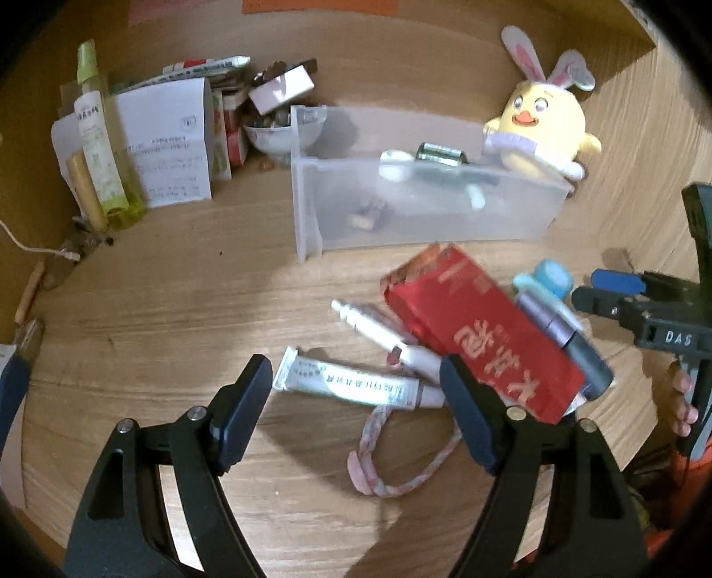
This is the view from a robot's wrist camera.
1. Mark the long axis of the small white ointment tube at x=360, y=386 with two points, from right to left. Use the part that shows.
x=444, y=400 and x=276, y=366
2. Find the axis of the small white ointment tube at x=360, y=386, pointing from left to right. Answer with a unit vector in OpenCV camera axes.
[0.96, 0.13, -0.24]
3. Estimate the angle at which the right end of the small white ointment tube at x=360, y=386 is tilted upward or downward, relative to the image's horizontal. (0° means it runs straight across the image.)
11° downward.
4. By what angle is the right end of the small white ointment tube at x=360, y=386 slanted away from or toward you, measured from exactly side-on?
10° toward me.
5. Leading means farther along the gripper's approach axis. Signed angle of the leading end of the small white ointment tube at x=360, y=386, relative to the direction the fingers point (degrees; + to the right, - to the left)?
-74
